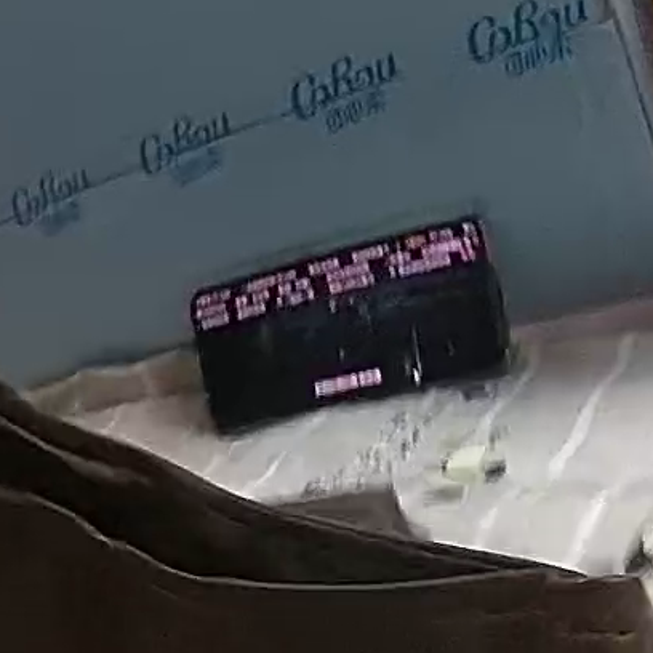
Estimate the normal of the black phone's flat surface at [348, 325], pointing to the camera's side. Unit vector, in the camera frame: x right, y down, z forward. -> (-0.47, -0.03, -0.88)
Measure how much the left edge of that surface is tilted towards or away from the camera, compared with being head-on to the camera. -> 27° away
